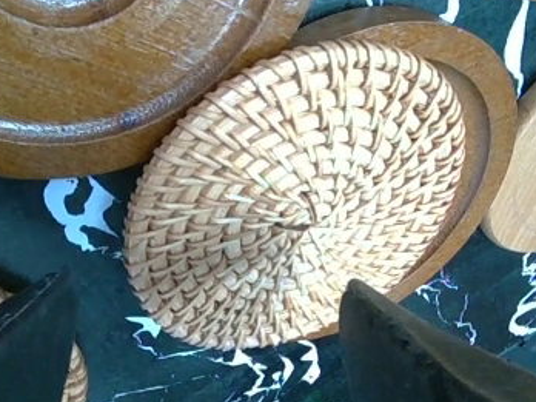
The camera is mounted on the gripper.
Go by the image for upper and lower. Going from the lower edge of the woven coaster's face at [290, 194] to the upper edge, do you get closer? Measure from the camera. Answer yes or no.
yes
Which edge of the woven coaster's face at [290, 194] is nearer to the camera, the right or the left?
left
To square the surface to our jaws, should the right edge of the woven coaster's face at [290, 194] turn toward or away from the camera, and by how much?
turn it toward the camera by 21 degrees
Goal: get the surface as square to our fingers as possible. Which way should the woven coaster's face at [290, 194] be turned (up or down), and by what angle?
turn it down by 12 degrees
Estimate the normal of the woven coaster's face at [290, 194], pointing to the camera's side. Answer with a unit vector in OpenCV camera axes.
x=0.42, y=0.56, z=-0.72
